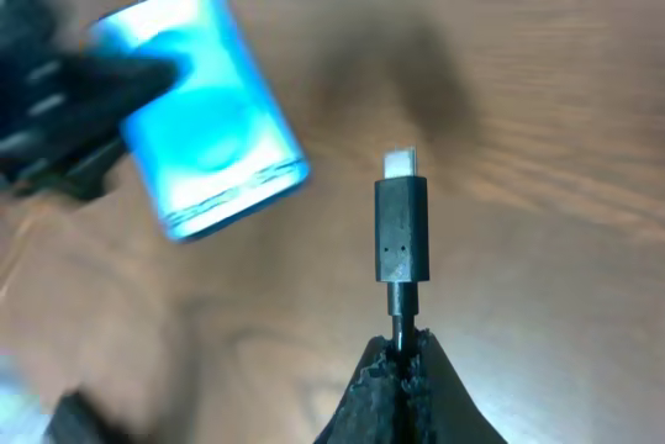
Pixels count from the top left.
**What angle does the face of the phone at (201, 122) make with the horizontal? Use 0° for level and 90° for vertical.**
30 degrees

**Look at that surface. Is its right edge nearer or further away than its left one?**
nearer

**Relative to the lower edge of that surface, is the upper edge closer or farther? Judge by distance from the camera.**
farther

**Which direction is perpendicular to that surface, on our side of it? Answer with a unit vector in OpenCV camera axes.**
[-0.09, -0.25, -0.96]

